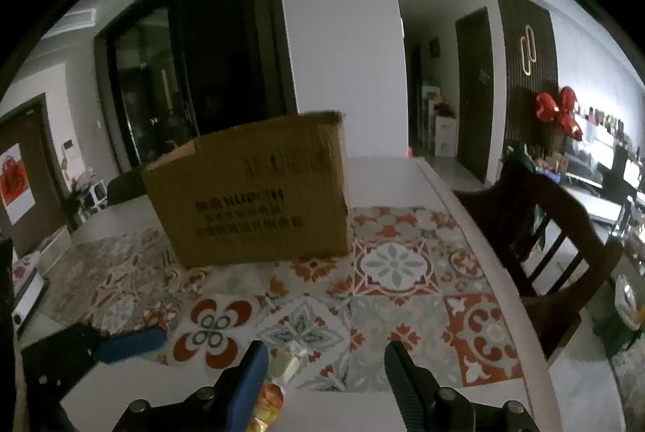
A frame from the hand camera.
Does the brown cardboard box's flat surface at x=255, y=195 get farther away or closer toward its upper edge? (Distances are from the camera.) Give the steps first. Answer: Normal (right, down, forward): x=-0.05, y=0.51, z=-0.86
Result: Closer.
